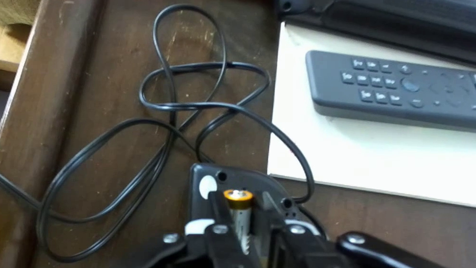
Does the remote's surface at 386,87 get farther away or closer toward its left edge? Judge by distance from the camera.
Closer.
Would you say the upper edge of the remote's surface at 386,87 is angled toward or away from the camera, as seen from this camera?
Away from the camera.
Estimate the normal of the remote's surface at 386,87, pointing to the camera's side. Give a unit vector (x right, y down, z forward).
(0.25, -0.52, -0.81)
